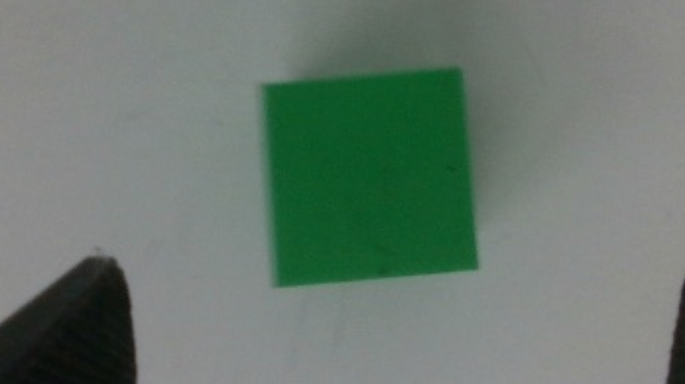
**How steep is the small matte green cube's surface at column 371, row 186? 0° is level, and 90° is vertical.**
2 degrees

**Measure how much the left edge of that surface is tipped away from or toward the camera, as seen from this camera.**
2 degrees toward the camera

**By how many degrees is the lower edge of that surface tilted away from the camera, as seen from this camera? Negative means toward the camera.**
3

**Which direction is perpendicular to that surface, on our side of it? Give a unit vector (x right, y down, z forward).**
[0.00, 0.07, -1.00]

